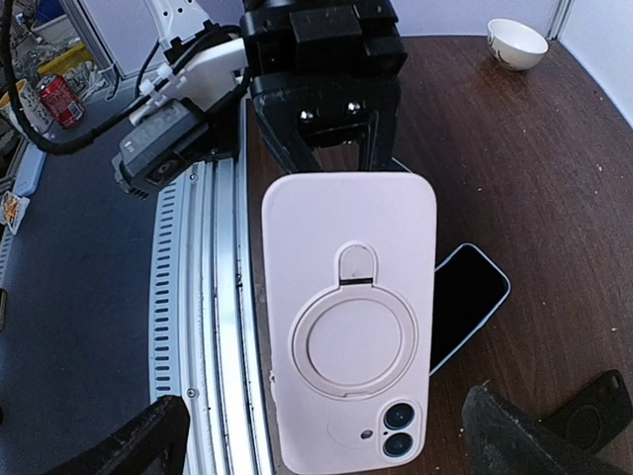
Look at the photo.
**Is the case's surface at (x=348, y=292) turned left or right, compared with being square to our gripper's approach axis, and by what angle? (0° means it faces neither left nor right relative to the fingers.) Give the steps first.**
Normal (right, down, forward): x=0.12, y=0.12, z=-0.99
Fingers: x=0.02, y=-0.41, z=0.91
Result: 8° right

